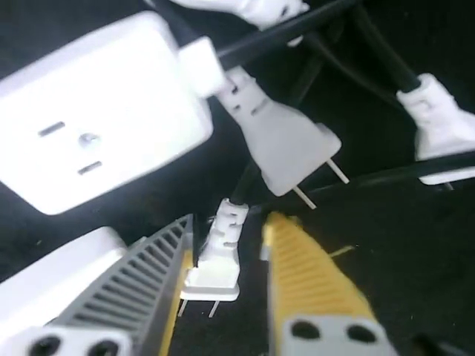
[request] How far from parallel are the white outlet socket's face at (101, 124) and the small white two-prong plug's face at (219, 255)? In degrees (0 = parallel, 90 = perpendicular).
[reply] 12 degrees
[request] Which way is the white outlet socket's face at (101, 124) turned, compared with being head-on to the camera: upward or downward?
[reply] down
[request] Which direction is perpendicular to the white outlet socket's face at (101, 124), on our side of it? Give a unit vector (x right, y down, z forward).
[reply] x=0.18, y=0.60, z=-0.78
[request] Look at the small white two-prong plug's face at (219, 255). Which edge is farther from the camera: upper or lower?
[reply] lower
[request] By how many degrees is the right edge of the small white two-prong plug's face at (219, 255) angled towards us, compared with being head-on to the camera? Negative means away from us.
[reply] 0
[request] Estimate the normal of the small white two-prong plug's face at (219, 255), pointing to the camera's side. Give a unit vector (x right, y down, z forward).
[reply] x=0.04, y=0.48, z=-0.88
